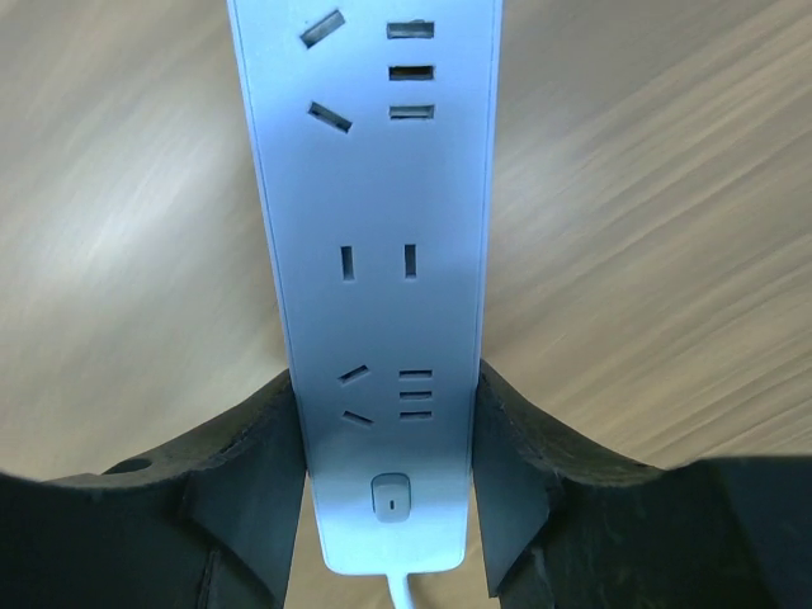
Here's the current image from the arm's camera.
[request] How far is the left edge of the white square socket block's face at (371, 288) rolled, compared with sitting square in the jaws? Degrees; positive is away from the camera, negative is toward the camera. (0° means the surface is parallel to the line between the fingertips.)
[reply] -1
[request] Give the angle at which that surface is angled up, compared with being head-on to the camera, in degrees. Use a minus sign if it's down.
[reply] -28
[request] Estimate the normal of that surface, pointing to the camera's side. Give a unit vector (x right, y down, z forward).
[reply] (0.02, 0.50, -0.87)
